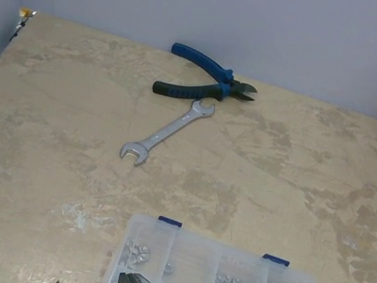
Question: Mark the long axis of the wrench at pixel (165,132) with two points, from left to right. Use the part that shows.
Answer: (123,161) and (211,101)

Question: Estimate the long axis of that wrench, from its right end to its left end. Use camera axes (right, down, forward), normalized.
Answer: x=-0.62, y=0.45, z=-0.64

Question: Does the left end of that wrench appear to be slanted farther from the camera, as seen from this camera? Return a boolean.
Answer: false

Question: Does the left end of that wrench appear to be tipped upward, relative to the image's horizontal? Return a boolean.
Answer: false

